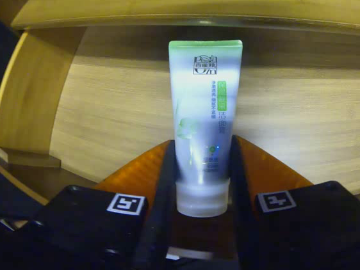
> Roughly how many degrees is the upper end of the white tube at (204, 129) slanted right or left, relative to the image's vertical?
2° right
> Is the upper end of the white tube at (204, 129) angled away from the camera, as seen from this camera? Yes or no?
no
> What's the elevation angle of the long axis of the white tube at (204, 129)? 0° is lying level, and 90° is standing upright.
25°
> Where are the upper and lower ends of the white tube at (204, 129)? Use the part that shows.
(208, 39) and (200, 216)
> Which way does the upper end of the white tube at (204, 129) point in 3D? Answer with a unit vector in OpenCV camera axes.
(0.01, -0.94, -0.35)
